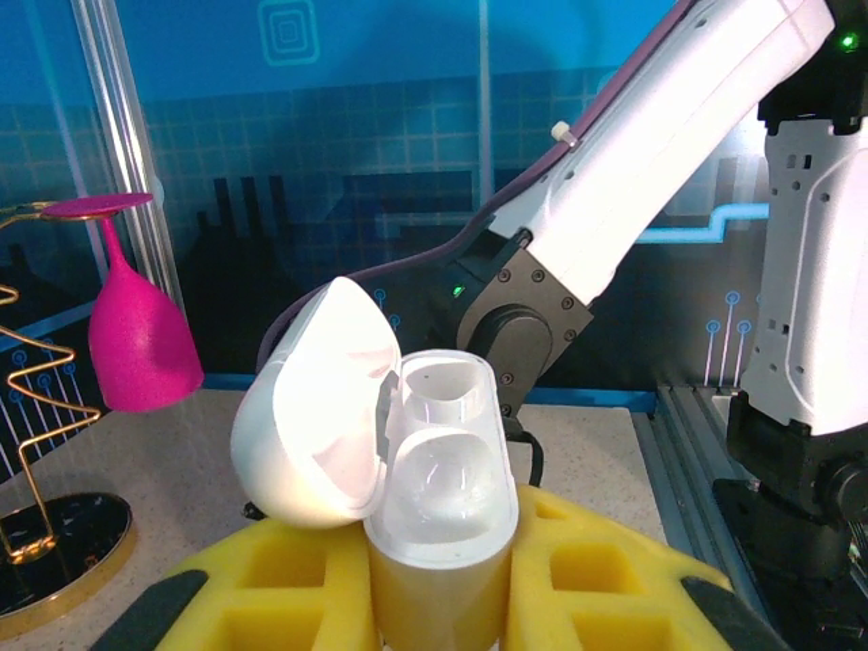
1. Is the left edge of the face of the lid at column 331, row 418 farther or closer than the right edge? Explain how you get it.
Normal (right, down, forward): [0.82, -0.53, -0.24]
Result: closer
